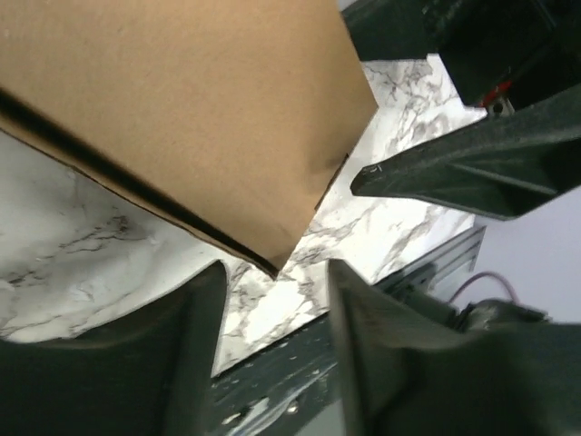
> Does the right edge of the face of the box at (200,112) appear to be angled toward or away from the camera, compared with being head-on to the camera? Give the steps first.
Normal (right, down, forward): x=0.74, y=0.30, z=-0.61
Result: away
